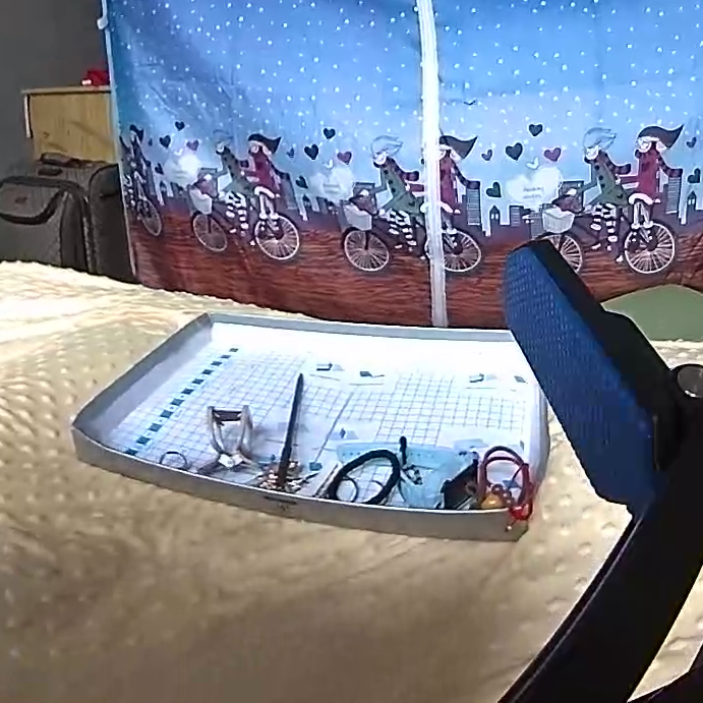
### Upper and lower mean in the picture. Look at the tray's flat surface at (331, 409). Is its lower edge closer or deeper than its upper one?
Closer

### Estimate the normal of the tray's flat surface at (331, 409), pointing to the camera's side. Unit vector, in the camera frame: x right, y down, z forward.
x=-0.03, y=-0.85, z=-0.52

